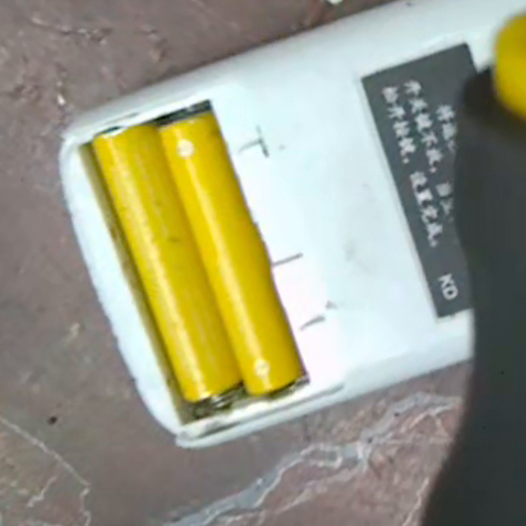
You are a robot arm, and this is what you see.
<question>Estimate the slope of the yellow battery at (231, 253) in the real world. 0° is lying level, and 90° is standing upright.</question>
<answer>2 deg</answer>
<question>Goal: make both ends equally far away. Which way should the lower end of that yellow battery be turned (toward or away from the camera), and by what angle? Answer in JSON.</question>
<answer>{"turn": "toward", "degrees": 7}</answer>
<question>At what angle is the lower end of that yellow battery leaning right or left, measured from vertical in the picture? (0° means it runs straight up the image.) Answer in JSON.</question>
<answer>{"direction": "right", "degrees": 20}</answer>
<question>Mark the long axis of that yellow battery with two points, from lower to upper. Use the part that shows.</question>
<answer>(280, 391) and (182, 116)</answer>
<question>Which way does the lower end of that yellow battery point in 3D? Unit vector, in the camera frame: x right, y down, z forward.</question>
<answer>x=0.36, y=0.92, z=0.15</answer>
